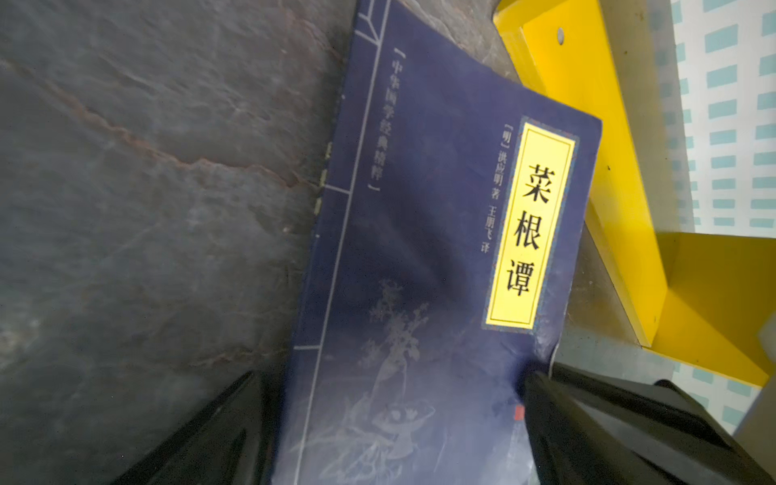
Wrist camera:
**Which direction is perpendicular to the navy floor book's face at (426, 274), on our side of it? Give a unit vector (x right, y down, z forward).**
x=0.40, y=0.10, z=-0.91

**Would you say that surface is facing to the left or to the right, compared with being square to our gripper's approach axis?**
right

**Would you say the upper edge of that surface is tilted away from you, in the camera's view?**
no

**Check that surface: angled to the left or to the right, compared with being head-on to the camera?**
right

